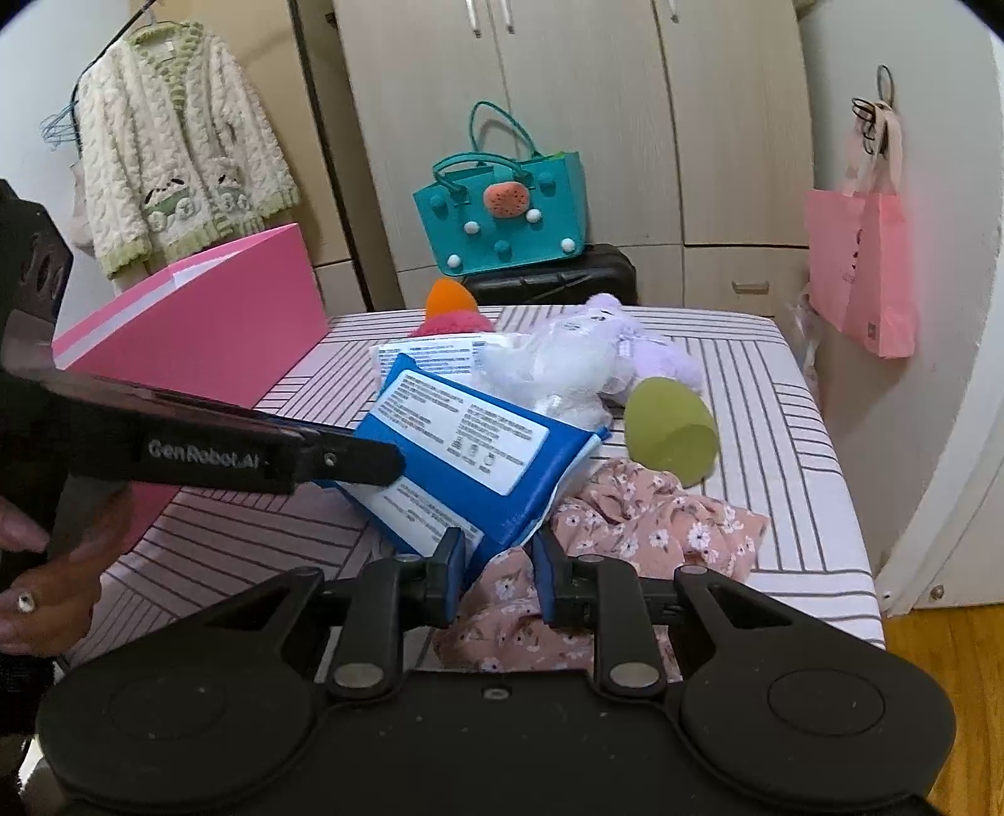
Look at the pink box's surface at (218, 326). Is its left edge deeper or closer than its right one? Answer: closer
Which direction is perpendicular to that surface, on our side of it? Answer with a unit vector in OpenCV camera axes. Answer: (0.97, 0.01, -0.25)
